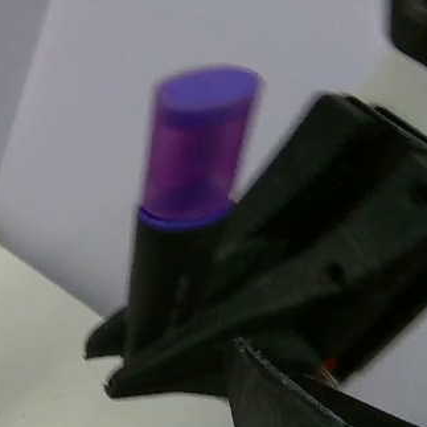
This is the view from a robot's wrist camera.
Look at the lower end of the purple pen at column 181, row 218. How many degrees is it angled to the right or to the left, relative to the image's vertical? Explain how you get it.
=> Ends: lower column 147, row 360; upper column 217, row 63
Result: 13 deg left
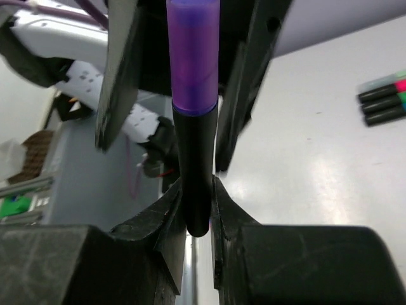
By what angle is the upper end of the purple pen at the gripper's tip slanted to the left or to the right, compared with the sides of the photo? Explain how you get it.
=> Ends: upper column 193, row 0; lower column 197, row 236
Result: 1 deg left
